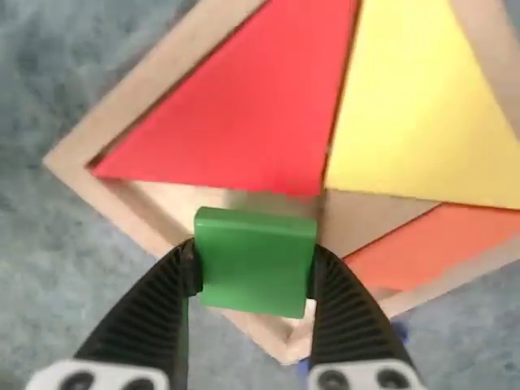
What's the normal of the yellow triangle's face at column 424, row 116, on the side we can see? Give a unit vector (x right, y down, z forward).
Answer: [-0.03, 0.48, -0.88]
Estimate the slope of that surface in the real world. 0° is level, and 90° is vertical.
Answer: 5°.
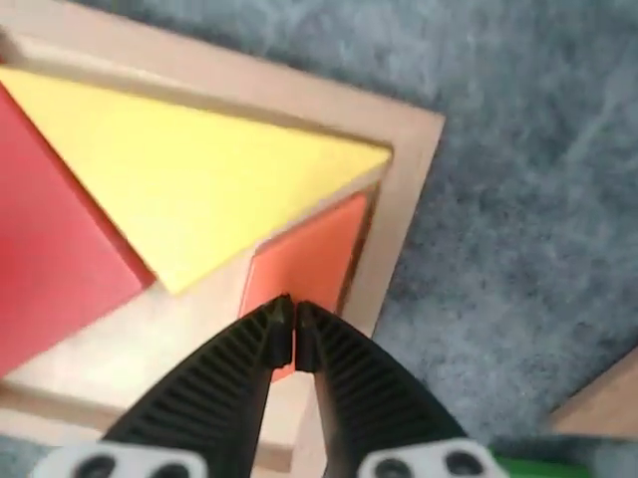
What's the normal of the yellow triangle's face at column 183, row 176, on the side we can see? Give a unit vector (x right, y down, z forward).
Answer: [-0.04, 0.29, -0.96]
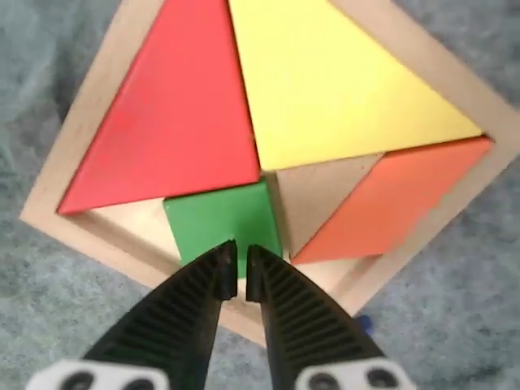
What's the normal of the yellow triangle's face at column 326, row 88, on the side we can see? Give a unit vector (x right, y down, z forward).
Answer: [0.00, 0.38, -0.93]
